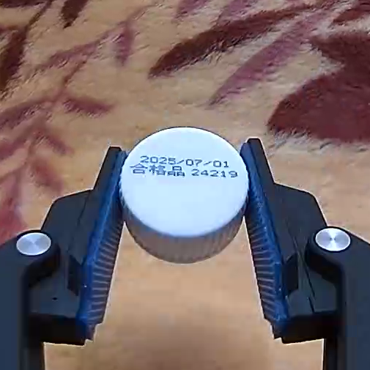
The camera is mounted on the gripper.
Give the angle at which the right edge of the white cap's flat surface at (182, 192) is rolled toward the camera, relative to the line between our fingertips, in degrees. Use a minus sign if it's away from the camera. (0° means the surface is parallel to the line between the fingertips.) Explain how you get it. Normal (right, down, forward): x=-0.04, y=-0.46, z=-0.88
Line between the fingertips: x=1.00, y=0.00, z=0.00
Result: 3
